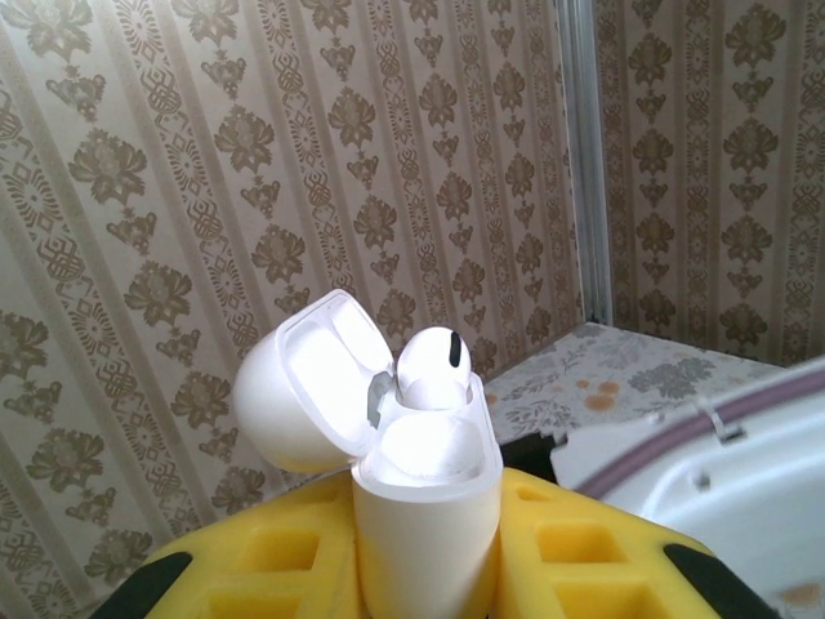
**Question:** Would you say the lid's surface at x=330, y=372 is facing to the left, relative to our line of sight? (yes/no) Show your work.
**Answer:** Normal (right, down, forward): (0.82, -0.56, -0.14)
Result: No

